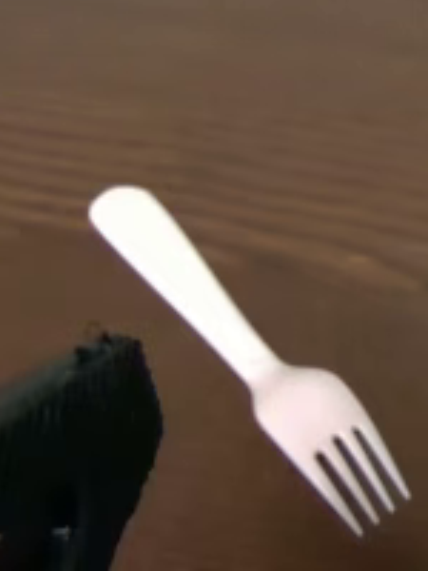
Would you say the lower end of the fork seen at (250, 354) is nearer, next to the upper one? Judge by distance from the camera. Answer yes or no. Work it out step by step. Ends: lower (397, 511); upper (104, 195)
Axis, upper to lower (right, down, forward): (0.51, 0.56, -0.65)
Result: Yes
